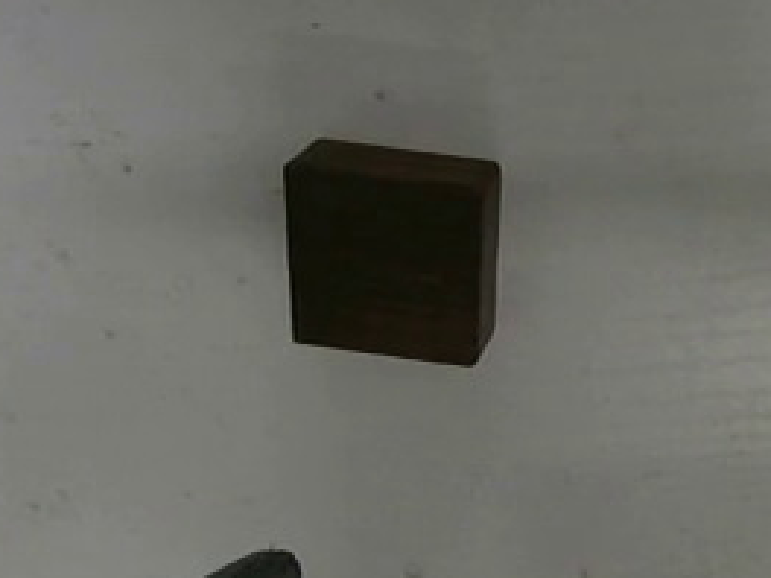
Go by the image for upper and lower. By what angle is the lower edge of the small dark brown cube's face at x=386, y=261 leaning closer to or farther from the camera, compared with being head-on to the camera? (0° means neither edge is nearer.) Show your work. Normal (right, down, forward): (-0.26, 0.39, -0.88)
Result: 22 degrees farther
